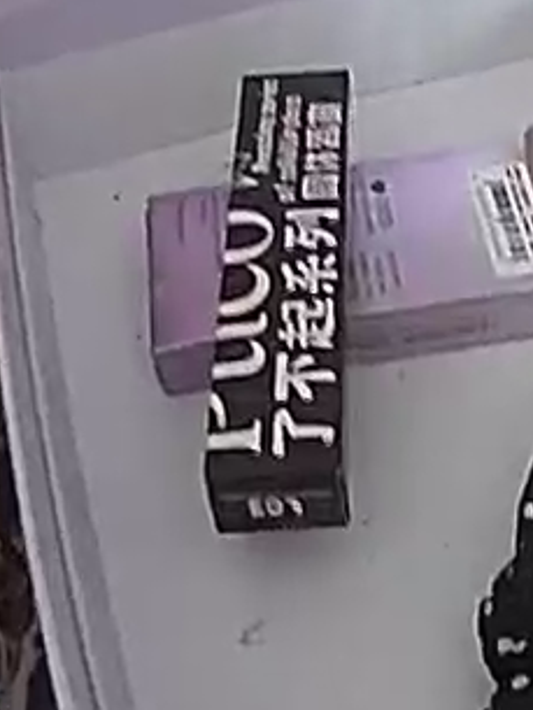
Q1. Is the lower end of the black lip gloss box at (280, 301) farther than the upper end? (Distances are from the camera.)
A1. no

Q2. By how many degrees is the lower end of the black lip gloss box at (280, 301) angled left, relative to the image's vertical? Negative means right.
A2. 4

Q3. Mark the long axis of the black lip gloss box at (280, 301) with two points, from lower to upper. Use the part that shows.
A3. (266, 536) and (299, 68)

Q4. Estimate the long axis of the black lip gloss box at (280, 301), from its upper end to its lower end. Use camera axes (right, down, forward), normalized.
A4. [-0.05, 0.76, -0.65]

